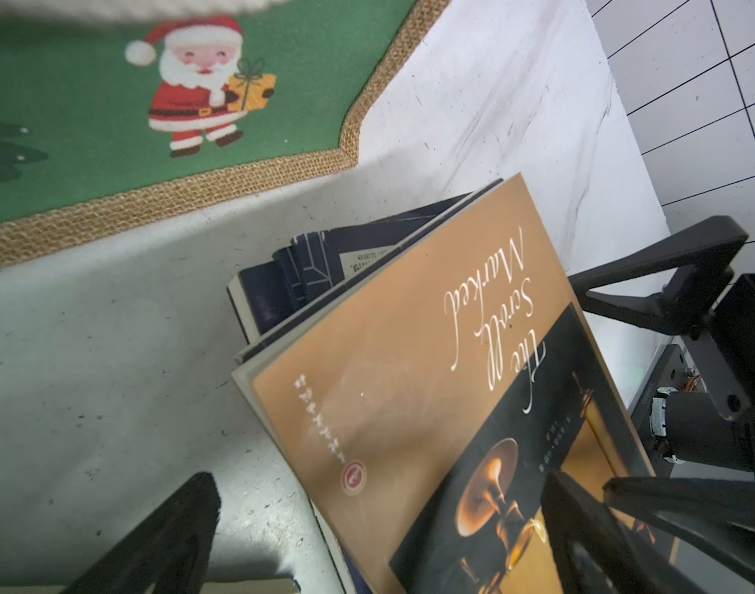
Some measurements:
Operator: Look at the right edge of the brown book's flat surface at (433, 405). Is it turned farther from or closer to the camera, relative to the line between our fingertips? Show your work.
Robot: Normal (right, down, forward): x=0.57, y=-0.13, z=-0.81
Line between the fingertips: x=1.00, y=0.00, z=0.01
Result: farther
